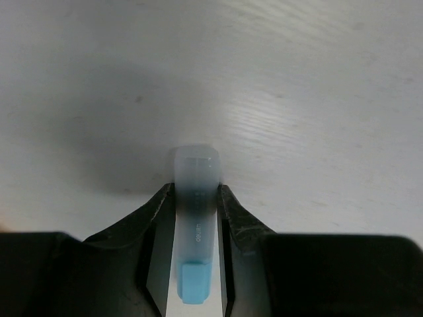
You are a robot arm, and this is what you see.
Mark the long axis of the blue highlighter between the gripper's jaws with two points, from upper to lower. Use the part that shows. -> x=199, y=145 and x=191, y=304
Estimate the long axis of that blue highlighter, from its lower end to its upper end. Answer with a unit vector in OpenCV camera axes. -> x=0.06, y=-0.94, z=-0.34
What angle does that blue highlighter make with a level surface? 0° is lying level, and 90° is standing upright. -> 10°.
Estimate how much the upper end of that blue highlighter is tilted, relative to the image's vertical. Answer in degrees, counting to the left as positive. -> -3
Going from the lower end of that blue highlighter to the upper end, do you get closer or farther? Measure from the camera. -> Closer.
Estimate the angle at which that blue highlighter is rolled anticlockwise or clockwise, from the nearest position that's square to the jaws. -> 4° clockwise.
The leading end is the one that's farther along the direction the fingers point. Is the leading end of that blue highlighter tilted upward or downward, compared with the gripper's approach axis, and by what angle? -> 60° upward.
